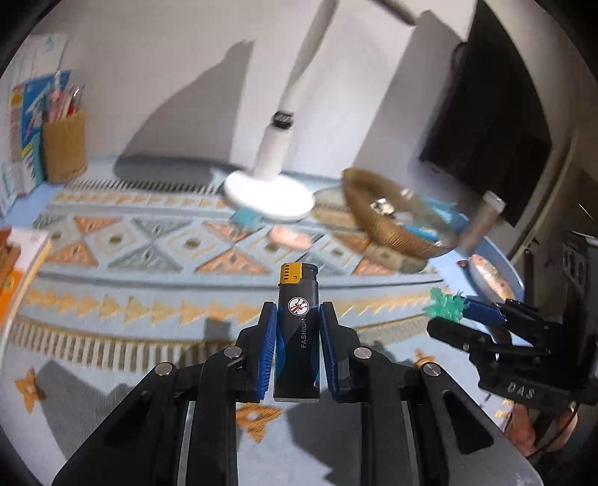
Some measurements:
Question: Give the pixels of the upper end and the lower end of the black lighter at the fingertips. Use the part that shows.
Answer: (301, 262) and (294, 401)

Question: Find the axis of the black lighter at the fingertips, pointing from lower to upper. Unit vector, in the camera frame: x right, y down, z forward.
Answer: [0.04, -0.79, 0.62]

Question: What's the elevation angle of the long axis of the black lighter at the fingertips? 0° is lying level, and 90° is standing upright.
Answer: 15°.

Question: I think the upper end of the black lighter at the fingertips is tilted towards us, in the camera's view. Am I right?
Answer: No.

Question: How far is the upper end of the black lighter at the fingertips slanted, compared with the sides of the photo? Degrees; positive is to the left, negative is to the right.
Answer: -3

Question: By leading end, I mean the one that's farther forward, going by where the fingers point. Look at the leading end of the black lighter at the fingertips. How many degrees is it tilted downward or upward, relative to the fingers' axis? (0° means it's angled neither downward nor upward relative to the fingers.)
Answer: Upward by 38°.

